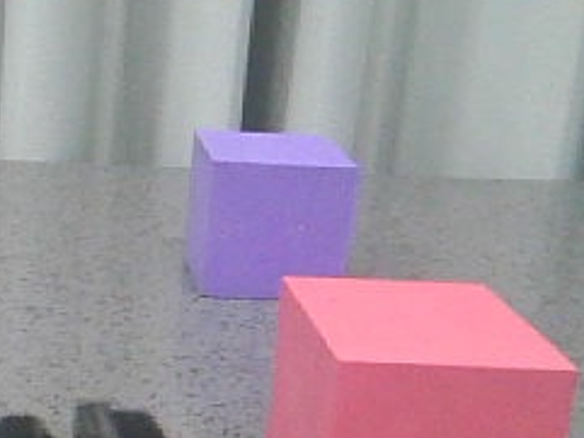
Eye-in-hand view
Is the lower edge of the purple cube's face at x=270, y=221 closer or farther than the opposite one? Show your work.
Normal (right, down, forward): (0.20, 0.32, -0.93)
Result: farther

